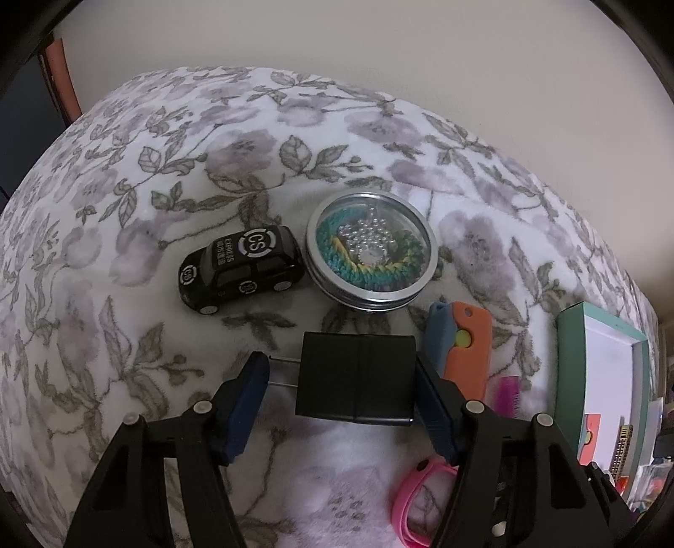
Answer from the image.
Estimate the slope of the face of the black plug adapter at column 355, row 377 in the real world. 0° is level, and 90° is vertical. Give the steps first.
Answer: Normal (right, down, forward): x=-0.05, y=-0.44, z=-0.90
Up: x=0.11, y=-0.43, z=-0.90
Result: 9°.
